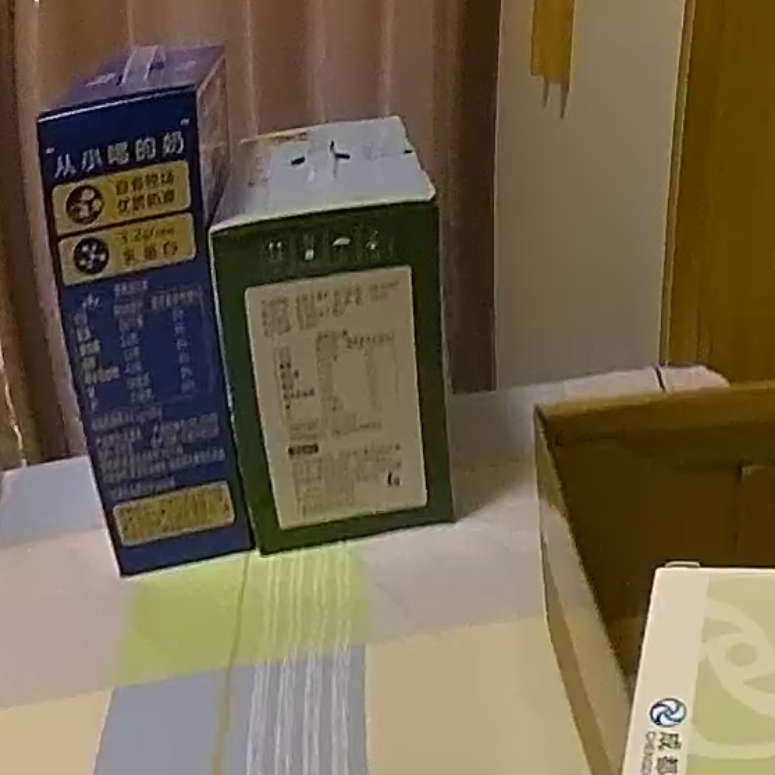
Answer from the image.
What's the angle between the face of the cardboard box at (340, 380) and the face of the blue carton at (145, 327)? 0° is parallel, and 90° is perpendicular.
2 deg

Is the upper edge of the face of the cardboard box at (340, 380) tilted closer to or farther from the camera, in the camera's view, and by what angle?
closer to the camera by 23 deg

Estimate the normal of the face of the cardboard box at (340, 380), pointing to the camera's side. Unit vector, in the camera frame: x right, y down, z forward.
x=0.08, y=0.40, z=-0.91

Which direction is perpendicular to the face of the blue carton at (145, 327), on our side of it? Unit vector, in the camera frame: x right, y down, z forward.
x=0.11, y=0.39, z=-0.91

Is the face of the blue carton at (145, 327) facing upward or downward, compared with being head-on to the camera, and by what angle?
downward by 20 deg

